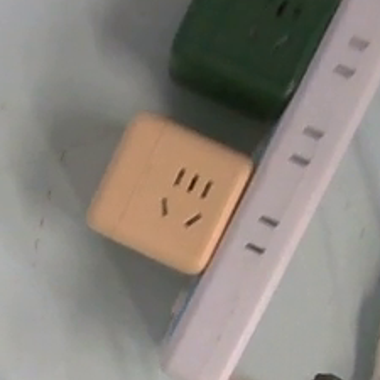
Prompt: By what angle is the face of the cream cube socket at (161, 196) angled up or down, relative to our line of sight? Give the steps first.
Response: Normal (right, down, forward): x=0.08, y=-0.09, z=-0.99
Result: up by 5°

